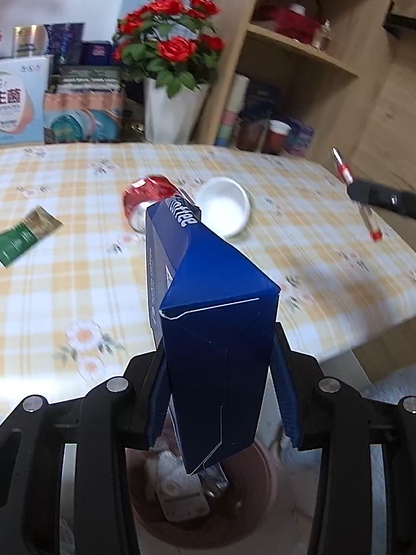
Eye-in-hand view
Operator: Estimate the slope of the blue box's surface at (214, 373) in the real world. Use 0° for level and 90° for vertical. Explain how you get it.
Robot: Normal (right, down, forward): [0.28, 0.44, -0.85]
Up: [0.22, -0.68, -0.70]
Result: 69 degrees.
